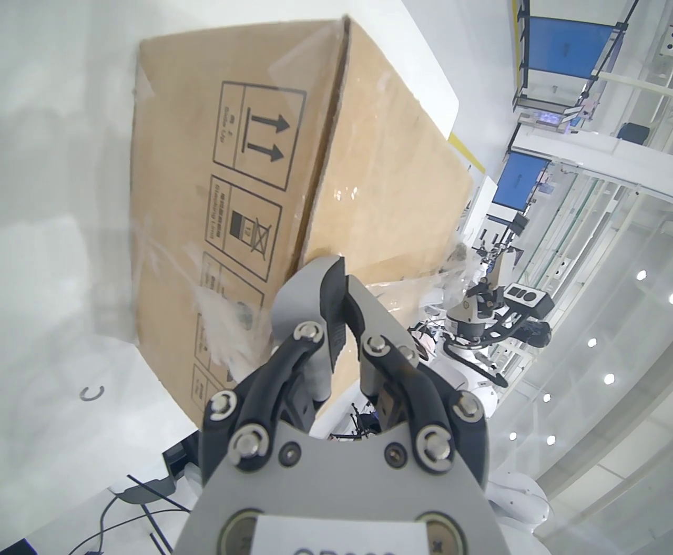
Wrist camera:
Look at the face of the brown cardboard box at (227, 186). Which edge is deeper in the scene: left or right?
Left.
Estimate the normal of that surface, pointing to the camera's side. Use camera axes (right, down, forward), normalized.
[-0.54, 0.17, -0.83]
